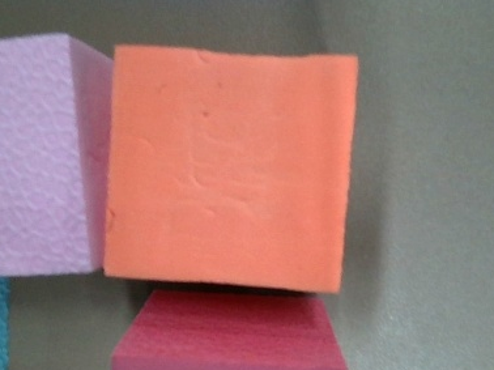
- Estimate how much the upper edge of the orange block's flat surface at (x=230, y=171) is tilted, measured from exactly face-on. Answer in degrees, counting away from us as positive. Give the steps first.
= Normal (right, down, forward): [-0.09, 0.00, -1.00]
Result: 1
